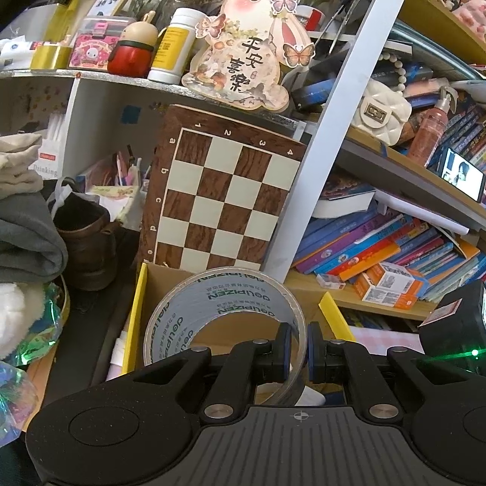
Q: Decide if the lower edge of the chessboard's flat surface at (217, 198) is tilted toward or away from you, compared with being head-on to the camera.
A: Away.
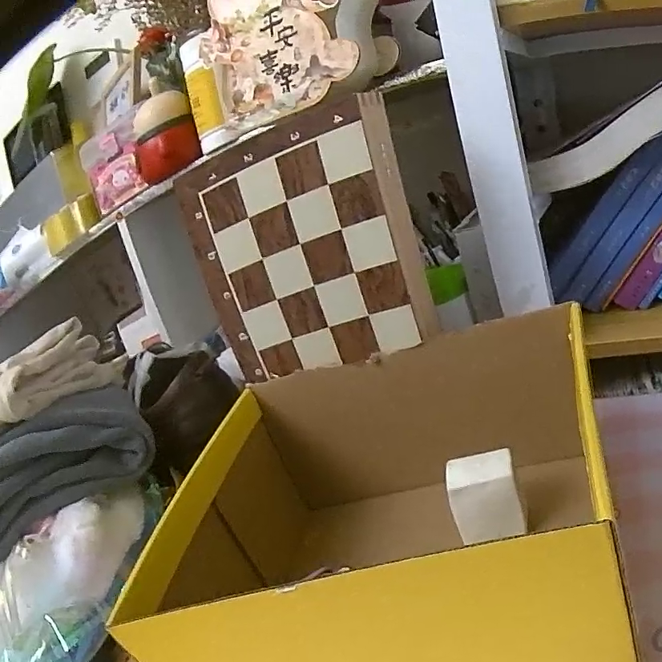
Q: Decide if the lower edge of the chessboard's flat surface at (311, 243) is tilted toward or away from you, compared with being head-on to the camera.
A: Away.
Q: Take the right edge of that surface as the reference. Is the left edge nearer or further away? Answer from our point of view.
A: Further away.
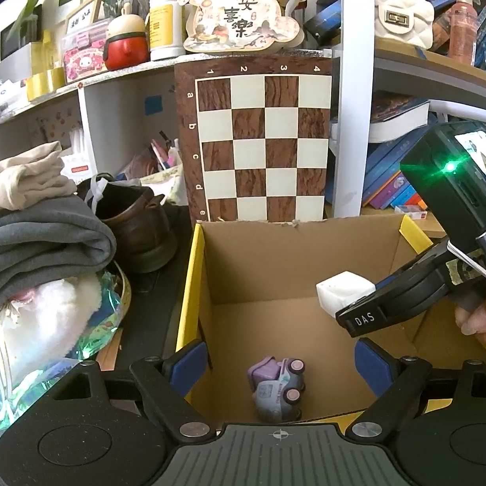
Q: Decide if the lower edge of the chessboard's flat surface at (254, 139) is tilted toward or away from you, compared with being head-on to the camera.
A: Away.
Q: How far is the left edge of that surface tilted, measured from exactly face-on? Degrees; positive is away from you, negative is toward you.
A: 2
